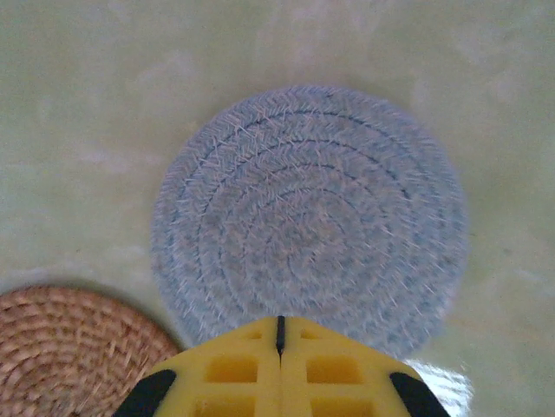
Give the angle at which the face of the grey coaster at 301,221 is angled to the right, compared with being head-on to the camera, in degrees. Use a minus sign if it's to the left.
-1

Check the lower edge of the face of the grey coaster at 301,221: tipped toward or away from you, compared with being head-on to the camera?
away

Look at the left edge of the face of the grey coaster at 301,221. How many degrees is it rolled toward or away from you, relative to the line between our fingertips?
away by 3°

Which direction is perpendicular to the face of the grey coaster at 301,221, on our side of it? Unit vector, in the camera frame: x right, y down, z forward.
x=-0.08, y=0.26, z=-0.96

